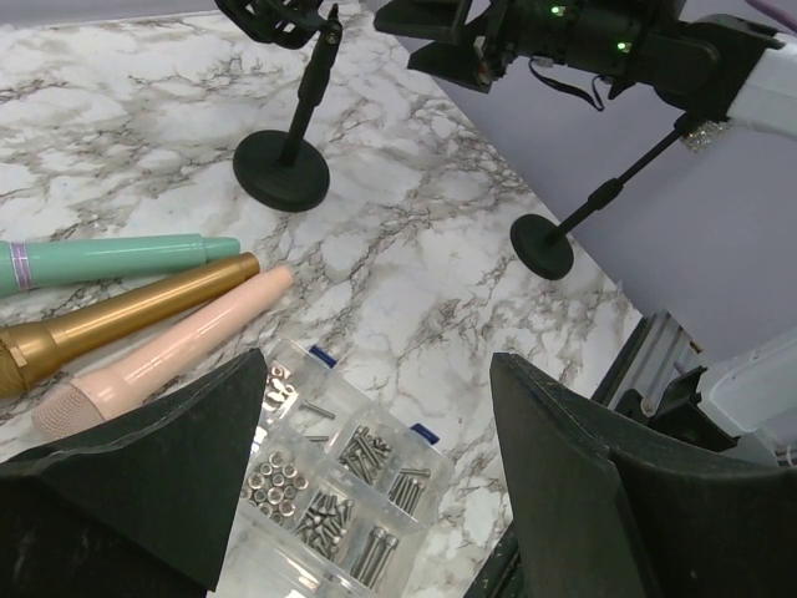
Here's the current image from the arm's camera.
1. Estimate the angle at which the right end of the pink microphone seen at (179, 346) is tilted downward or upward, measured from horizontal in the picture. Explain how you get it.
Ends: right (291, 274); left (43, 435)
Result: upward by 33°
